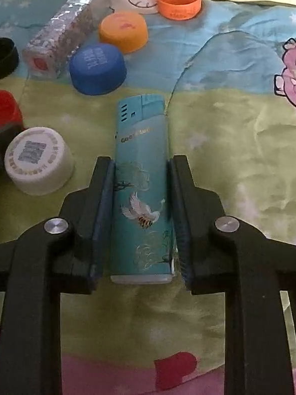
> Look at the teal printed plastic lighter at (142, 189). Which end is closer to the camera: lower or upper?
Lower
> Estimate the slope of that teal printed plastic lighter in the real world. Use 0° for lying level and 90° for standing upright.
1 degree
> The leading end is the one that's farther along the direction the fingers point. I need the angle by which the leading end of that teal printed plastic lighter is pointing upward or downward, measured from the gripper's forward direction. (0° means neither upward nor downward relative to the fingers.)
Up by 33 degrees
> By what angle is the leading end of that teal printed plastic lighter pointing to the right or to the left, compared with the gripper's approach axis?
Left by 1 degree
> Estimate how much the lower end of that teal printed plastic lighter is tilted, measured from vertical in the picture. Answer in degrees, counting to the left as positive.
0
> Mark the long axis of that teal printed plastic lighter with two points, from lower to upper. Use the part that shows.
(143, 284) and (141, 94)
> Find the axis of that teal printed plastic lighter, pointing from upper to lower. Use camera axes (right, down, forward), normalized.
[0.02, 0.93, -0.37]
